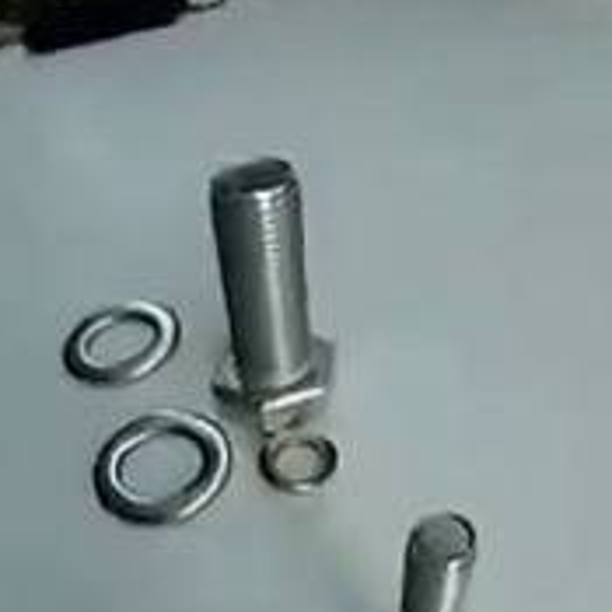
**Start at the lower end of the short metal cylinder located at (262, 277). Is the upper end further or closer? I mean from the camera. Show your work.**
Ends: upper (248, 161); lower (276, 394)
Axis, lower to upper (right, down, forward): [-0.06, -0.80, -0.60]
Result: Closer

